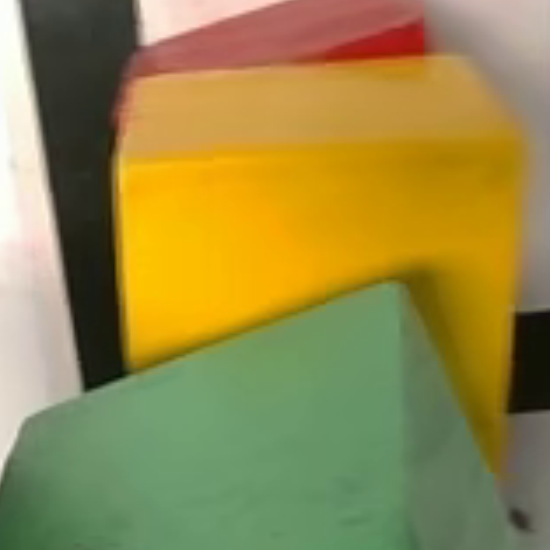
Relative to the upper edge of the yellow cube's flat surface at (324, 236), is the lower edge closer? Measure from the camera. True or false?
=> false
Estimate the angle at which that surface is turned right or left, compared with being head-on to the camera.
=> 5° right
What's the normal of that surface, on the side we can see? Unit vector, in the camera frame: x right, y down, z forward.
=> [0.04, 0.29, -0.95]
